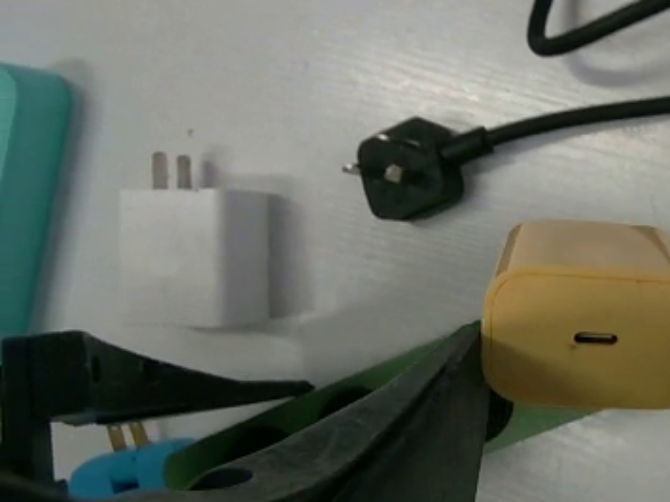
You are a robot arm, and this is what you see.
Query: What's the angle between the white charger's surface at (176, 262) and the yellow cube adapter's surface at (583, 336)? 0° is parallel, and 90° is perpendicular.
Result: 22°
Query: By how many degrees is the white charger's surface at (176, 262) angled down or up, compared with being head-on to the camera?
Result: 2° down
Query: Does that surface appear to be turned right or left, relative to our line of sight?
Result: left
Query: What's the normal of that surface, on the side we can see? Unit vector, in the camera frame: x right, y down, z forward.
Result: x=-0.54, y=0.02, z=-0.84
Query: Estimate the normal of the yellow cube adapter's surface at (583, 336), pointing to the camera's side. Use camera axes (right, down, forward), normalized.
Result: x=-0.32, y=0.32, z=-0.89
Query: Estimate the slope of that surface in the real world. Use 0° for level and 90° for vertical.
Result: 23°
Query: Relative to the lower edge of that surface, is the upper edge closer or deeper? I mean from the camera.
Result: closer
